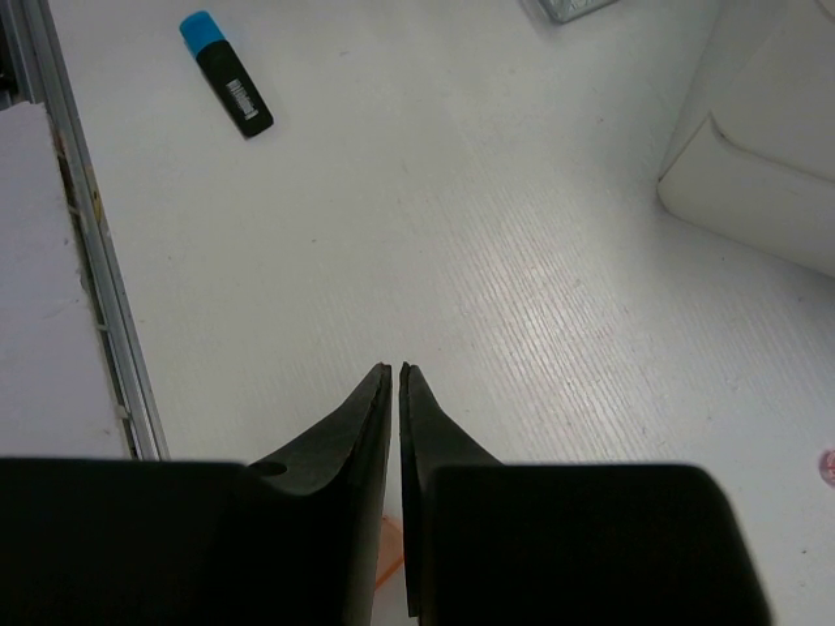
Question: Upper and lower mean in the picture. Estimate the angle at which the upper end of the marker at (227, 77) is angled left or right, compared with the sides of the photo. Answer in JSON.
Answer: {"direction": "left", "degrees": 32}

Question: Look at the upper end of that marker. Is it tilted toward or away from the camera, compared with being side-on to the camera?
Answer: Away.

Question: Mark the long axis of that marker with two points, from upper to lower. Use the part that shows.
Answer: (189, 16) and (261, 131)

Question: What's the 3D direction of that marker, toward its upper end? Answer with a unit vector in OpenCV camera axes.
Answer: [-0.53, -0.83, 0.18]

